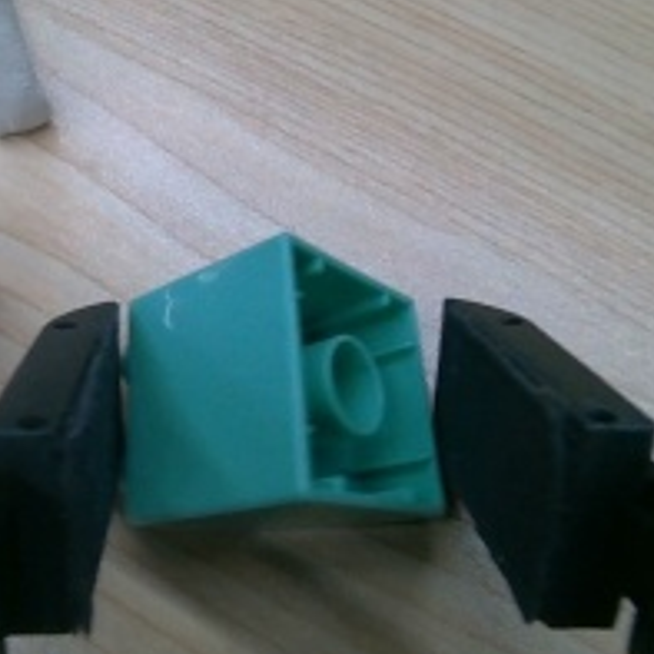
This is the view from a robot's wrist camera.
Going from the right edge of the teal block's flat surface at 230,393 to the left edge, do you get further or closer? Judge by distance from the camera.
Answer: Further
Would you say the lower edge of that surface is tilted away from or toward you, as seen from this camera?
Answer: Toward me
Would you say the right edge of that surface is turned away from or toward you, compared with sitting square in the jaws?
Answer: Toward me
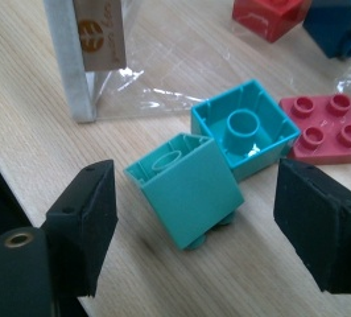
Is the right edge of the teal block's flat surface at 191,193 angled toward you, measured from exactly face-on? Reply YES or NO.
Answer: NO
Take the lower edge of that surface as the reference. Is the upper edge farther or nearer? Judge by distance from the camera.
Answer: Nearer
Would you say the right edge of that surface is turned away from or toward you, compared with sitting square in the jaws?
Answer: Away from me
